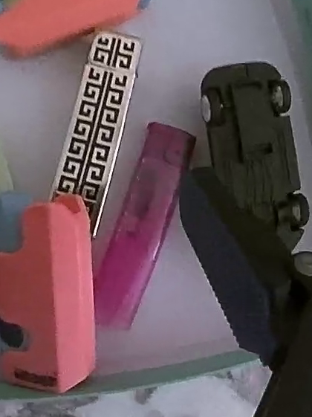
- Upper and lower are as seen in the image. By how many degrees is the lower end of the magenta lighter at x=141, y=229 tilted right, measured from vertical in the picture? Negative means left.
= -18
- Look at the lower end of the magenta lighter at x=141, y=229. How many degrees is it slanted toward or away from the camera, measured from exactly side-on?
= 2 degrees toward the camera
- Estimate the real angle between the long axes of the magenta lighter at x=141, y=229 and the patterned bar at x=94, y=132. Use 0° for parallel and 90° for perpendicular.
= 6 degrees
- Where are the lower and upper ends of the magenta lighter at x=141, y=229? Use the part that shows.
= x=104, y=330 and x=171, y=126
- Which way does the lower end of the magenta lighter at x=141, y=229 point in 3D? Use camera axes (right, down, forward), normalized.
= [-0.28, 0.96, -0.09]
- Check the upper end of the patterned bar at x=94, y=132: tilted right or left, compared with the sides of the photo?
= Right
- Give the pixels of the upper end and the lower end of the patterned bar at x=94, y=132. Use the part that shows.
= x=114, y=32 and x=72, y=232
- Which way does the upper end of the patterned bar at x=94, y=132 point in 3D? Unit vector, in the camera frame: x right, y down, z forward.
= [0.18, -0.98, 0.06]
